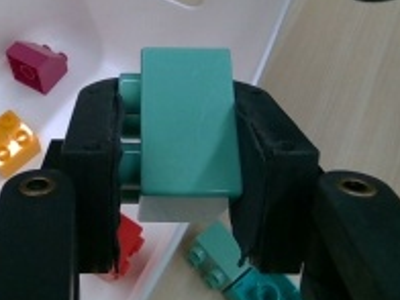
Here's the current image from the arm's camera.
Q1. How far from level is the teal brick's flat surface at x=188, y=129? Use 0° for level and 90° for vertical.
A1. 8°

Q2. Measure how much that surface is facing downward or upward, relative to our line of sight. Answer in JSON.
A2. {"direction": "up", "degrees": 23}

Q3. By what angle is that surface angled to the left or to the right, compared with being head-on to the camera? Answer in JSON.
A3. {"direction": "right", "degrees": 6}

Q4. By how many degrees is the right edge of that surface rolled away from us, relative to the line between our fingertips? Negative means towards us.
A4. -1

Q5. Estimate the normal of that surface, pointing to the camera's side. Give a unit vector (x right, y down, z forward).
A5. x=0.12, y=-0.35, z=-0.93

